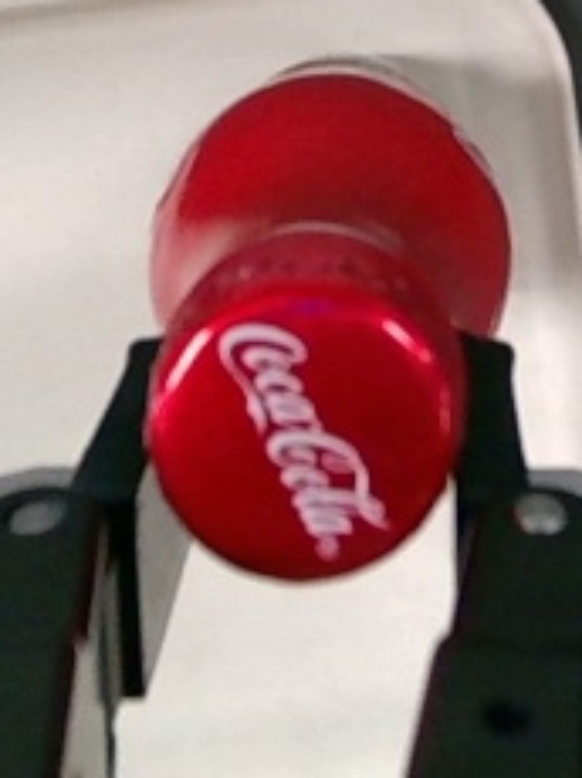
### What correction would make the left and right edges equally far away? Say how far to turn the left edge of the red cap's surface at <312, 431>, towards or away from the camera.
turn it towards the camera by 5 degrees

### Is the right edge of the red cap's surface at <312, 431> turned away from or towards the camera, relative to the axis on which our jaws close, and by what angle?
towards by 1 degree

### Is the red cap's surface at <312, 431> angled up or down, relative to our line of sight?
down

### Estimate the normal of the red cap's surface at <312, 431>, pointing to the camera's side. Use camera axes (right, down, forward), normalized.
x=-0.10, y=0.41, z=-0.91

